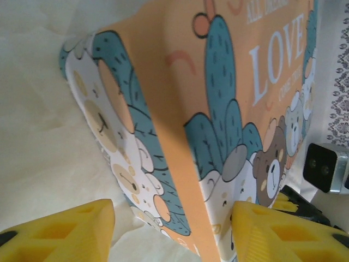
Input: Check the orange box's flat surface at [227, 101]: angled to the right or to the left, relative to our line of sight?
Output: Right
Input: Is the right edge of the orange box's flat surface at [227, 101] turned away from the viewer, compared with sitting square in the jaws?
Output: Yes
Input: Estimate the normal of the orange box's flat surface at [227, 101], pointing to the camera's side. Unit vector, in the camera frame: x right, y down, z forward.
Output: x=0.74, y=0.13, z=-0.66
